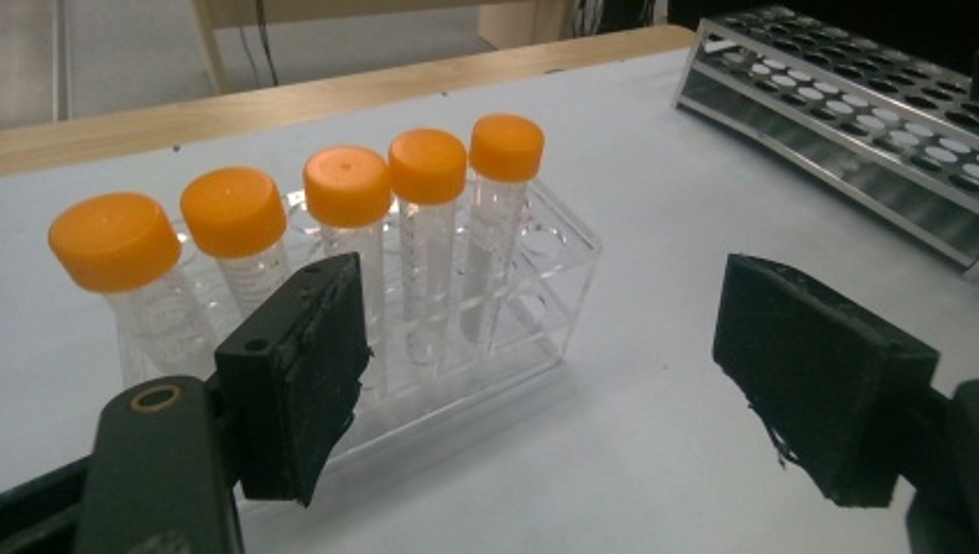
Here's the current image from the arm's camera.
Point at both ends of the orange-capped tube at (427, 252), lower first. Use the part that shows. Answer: (426, 370) and (428, 131)
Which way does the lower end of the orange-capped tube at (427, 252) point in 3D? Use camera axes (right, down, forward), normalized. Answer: [-0.10, 0.69, 0.71]
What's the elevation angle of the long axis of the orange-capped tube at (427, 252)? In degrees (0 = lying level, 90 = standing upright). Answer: 90°
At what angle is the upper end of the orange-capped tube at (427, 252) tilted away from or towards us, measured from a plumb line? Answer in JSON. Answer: {"direction": "none", "degrees": 0}
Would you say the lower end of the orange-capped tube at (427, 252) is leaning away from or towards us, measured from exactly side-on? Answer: away
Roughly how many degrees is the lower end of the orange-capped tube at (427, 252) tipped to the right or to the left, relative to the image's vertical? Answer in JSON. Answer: {"direction": "left", "degrees": 1}
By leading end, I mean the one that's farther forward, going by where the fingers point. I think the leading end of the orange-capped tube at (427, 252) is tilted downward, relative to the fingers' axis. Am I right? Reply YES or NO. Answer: YES
